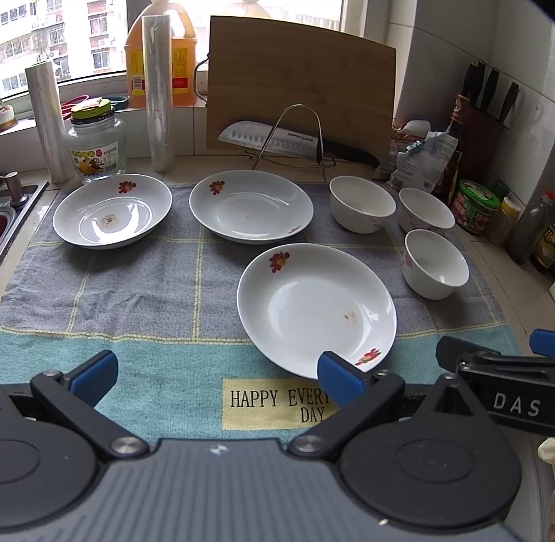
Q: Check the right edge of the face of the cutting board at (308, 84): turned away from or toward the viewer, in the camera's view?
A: away
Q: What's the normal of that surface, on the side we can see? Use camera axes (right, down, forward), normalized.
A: [0.20, 0.46, -0.86]
